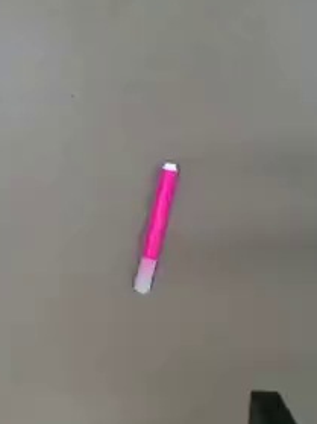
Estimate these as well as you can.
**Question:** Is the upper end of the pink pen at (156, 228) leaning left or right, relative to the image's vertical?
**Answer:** right

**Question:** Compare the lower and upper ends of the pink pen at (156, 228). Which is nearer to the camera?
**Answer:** upper

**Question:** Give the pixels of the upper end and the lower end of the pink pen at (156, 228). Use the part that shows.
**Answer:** (172, 162) and (141, 293)

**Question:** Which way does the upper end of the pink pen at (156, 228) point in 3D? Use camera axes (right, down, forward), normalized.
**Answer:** x=0.22, y=-0.96, z=-0.15

